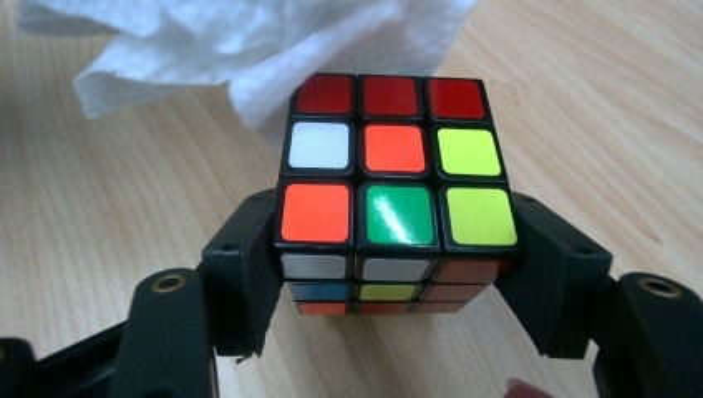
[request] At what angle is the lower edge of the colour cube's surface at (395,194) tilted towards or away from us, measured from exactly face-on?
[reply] 31 degrees towards
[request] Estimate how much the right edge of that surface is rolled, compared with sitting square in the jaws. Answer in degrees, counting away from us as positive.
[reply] 2
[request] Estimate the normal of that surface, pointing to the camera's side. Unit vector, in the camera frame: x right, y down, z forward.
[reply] [0.05, -0.50, -0.87]
